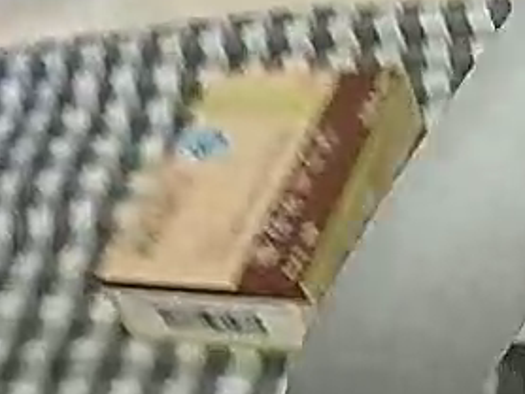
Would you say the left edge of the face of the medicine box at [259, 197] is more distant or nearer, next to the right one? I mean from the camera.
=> more distant
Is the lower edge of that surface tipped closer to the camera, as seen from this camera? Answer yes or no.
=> yes
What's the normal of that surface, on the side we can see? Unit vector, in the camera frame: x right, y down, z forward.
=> (-0.30, -0.72, -0.63)
